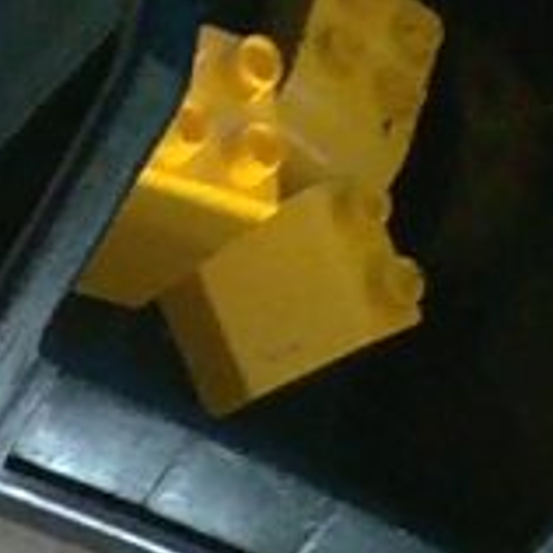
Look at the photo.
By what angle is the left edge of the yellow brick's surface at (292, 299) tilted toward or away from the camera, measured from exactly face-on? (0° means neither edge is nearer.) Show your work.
Normal (right, down, forward): [0.04, -0.12, -0.99]
Result: Toward the camera by 3 degrees
